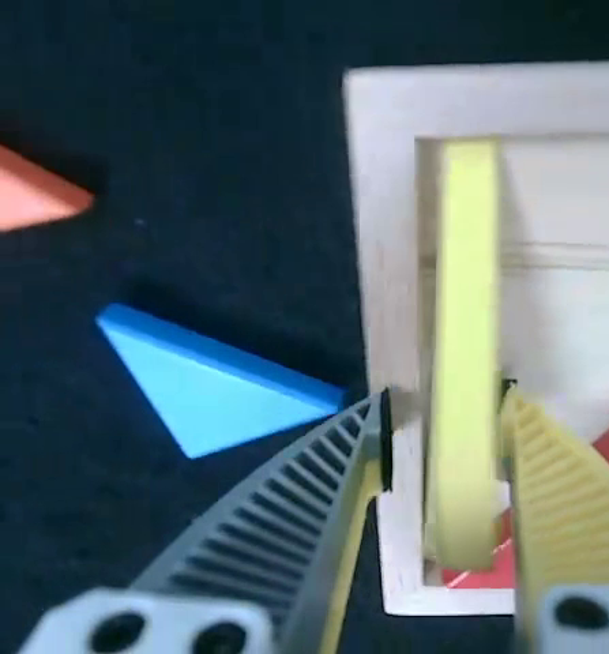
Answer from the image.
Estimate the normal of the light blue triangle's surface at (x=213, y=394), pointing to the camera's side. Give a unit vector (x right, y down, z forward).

(-0.18, 0.47, -0.86)

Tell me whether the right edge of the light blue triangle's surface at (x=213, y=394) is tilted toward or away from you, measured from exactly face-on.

toward

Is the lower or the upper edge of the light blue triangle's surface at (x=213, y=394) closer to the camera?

upper

